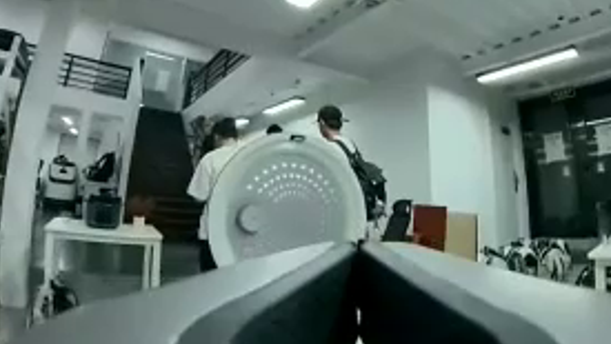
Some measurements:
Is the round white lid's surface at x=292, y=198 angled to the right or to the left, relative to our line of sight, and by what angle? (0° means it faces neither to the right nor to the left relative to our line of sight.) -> 27° to the right
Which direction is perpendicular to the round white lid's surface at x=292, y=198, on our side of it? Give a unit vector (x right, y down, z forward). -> [0.49, -0.06, -0.87]
